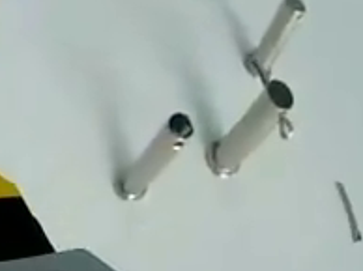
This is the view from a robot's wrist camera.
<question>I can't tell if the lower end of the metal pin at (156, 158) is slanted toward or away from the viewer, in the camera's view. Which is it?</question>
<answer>Away.</answer>
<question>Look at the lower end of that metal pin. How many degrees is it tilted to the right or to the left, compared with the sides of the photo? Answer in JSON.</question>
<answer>{"direction": "left", "degrees": 39}</answer>
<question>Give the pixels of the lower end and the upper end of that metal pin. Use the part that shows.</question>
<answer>(122, 197) and (187, 117)</answer>
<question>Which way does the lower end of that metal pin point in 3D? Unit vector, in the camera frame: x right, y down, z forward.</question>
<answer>(-0.41, 0.50, 0.77)</answer>
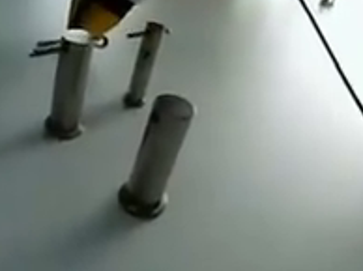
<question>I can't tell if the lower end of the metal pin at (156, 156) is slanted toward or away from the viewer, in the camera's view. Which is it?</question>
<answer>Away.</answer>
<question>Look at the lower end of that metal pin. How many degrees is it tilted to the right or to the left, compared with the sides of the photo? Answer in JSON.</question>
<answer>{"direction": "left", "degrees": 19}</answer>
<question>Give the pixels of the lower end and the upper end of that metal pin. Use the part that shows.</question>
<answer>(136, 216) and (177, 95)</answer>
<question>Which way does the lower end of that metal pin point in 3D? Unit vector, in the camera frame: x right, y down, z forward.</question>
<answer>(-0.29, 0.78, 0.55)</answer>
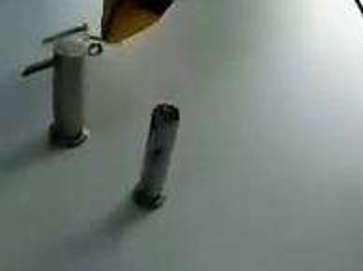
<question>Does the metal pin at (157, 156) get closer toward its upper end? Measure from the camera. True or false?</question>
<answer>True.</answer>
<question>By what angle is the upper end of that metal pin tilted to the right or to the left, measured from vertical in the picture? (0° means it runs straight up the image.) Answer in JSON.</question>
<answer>{"direction": "right", "degrees": 13}</answer>
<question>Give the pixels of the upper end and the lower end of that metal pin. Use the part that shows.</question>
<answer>(169, 104) and (146, 207)</answer>
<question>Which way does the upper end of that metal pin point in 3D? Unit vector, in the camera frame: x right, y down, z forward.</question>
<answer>(0.19, -0.72, -0.66)</answer>
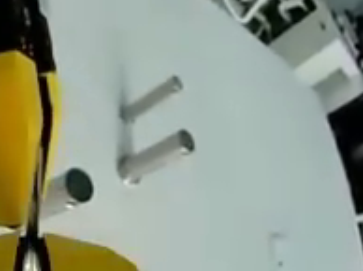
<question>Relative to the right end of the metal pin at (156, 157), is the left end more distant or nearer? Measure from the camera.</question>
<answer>More distant.</answer>
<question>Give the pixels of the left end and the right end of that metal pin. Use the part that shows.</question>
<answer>(120, 175) and (191, 137)</answer>
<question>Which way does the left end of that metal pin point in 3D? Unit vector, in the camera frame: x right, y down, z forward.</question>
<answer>(-0.76, 0.41, 0.49)</answer>
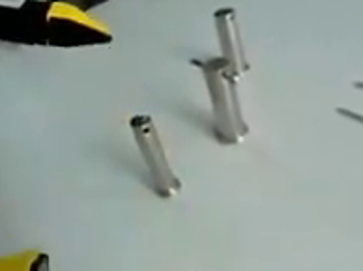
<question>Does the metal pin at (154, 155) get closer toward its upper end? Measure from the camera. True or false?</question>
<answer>True.</answer>
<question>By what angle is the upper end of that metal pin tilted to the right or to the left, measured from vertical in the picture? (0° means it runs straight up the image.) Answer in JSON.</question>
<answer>{"direction": "left", "degrees": 22}</answer>
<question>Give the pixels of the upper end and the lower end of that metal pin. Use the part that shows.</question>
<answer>(137, 115) and (171, 196)</answer>
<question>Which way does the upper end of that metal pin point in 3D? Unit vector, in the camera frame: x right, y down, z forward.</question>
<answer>(-0.26, -0.76, -0.60)</answer>
